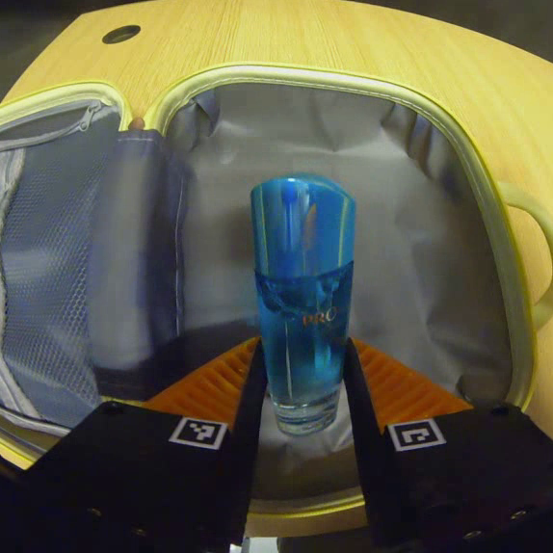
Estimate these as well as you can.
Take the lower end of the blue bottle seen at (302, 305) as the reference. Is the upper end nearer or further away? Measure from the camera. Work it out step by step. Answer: Ends: upper (300, 174); lower (304, 434)
Axis, lower to upper (right, down, forward): (-0.04, -0.90, -0.44)
Result: nearer
